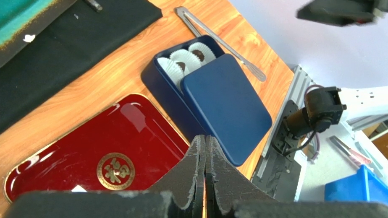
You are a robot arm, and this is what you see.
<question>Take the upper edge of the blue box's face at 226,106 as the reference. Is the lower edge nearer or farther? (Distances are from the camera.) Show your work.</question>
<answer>Normal (right, down, forward): x=0.61, y=-0.38, z=-0.69
Result: nearer</answer>
